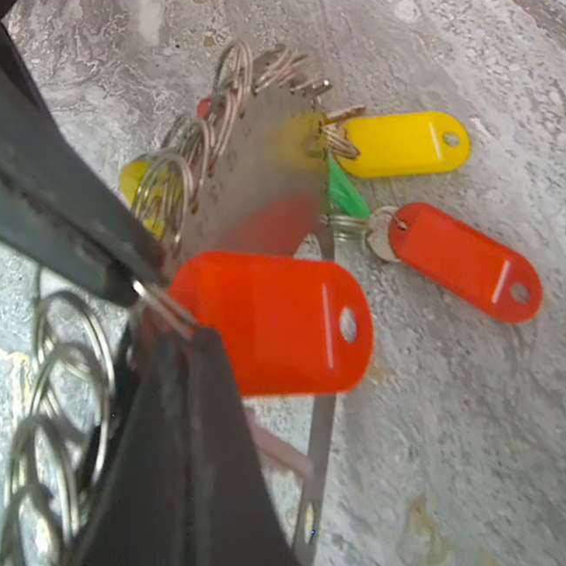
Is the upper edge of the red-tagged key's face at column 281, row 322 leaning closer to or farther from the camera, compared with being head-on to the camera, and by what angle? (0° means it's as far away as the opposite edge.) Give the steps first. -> Normal (right, down, forward): [0.66, -0.11, -0.74]
Result: 5 degrees farther from the camera
